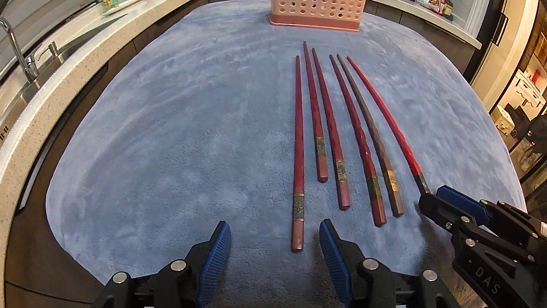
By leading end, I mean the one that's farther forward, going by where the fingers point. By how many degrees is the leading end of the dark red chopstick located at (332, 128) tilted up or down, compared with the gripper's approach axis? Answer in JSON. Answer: {"direction": "up", "degrees": 42}
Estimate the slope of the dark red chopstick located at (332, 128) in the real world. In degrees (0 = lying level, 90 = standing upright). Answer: 1 deg
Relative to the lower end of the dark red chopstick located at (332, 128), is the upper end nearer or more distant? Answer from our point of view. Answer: more distant
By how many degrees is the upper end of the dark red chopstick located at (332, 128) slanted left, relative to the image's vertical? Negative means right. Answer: 12
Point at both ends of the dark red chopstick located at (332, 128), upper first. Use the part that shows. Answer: (312, 48) and (345, 209)
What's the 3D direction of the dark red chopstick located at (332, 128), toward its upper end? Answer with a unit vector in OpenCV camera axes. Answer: [0.03, -0.80, 0.60]
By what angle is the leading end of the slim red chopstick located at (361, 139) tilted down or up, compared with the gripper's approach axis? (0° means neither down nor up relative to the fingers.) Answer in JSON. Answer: {"direction": "up", "degrees": 42}
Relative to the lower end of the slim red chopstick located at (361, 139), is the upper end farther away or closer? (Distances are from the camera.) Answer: farther away
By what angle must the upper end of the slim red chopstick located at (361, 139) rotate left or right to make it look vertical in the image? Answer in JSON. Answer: {"turn": "right", "degrees": 17}
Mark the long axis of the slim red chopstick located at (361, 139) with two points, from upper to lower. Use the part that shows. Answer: (330, 54) and (381, 226)
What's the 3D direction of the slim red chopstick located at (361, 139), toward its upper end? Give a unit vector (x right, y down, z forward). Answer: [0.02, -0.80, 0.59]
